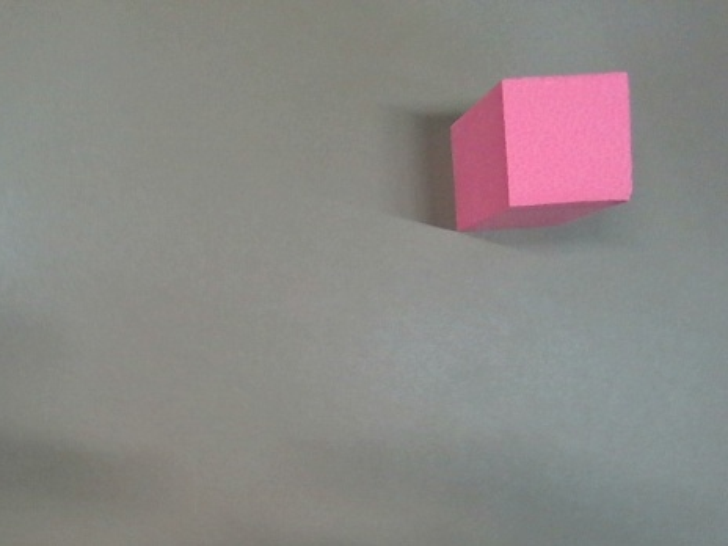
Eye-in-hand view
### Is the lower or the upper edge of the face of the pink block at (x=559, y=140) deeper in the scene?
upper

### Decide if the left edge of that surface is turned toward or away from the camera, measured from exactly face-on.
toward

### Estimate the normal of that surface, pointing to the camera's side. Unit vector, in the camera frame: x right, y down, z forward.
x=0.25, y=-0.10, z=-0.96

